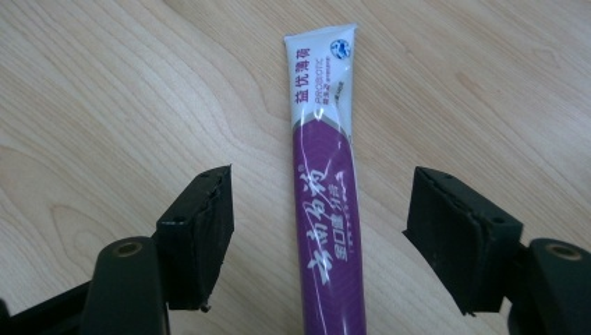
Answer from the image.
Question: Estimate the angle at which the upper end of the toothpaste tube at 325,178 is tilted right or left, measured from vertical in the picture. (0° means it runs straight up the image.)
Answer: left by 5°

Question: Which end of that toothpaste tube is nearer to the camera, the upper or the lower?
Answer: lower

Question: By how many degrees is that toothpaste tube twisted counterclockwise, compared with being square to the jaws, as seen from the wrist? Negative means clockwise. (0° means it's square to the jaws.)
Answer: 4

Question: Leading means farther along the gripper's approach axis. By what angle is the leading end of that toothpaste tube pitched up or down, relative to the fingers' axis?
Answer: up by 55°

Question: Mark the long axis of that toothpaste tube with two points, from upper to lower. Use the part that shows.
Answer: 312,28 and 337,334

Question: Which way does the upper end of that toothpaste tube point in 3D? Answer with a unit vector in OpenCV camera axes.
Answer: x=-0.05, y=-0.96, z=0.29

